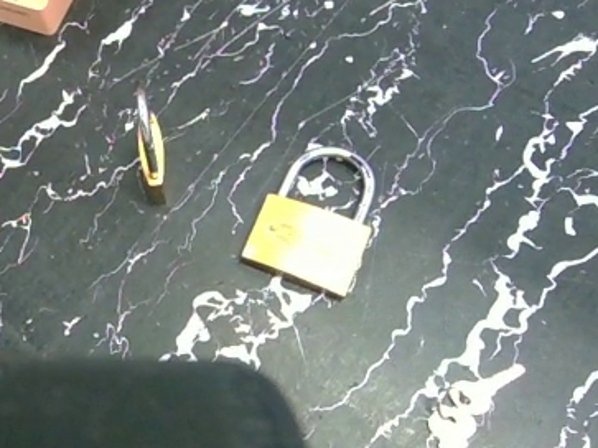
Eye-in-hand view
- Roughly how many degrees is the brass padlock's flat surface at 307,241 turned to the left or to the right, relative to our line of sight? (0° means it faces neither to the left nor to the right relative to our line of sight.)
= 6 degrees to the right
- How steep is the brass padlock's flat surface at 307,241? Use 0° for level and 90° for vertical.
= 1 degree
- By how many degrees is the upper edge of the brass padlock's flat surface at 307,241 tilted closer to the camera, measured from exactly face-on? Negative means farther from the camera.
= -14
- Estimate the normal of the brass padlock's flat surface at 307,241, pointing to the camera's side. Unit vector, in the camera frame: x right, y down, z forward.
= x=0.08, y=-0.27, z=-0.96
